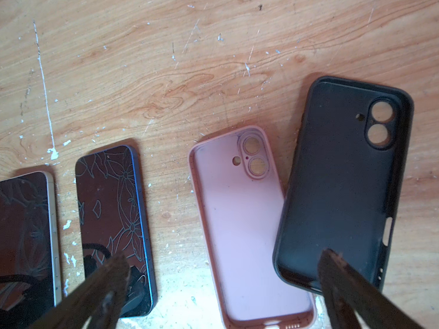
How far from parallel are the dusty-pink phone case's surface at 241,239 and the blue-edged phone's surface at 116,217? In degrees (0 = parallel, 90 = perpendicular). 3°
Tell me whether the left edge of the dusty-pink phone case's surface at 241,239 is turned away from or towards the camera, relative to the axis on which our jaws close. Away from the camera
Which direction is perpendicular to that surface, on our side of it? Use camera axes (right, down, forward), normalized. [-0.22, -0.04, -0.98]
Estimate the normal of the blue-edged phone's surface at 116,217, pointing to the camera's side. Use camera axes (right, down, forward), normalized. [-0.26, -0.02, -0.97]
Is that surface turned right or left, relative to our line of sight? Left
